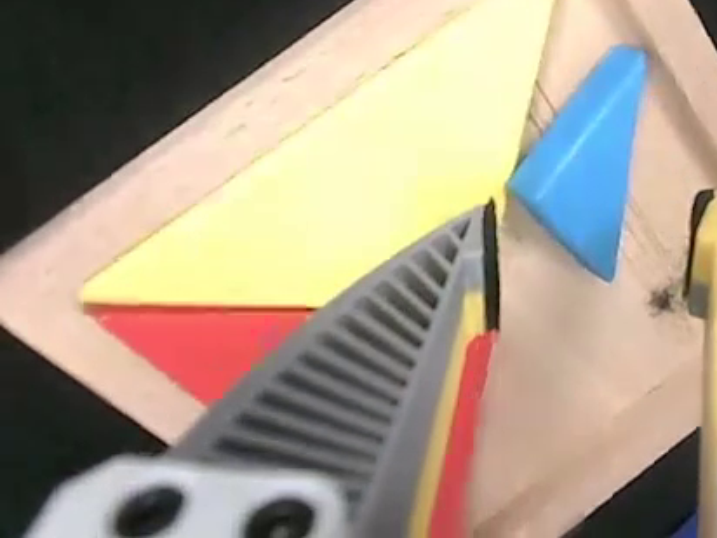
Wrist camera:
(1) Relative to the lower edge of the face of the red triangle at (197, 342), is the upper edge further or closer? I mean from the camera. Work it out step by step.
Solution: Normal (right, down, forward): (0.08, 0.47, -0.88)
Result: closer
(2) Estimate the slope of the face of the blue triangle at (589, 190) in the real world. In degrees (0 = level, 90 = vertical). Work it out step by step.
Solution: Normal (right, down, forward): (0.38, 0.45, -0.81)
Up: (0.11, 0.47, -0.87)
Result: 17°
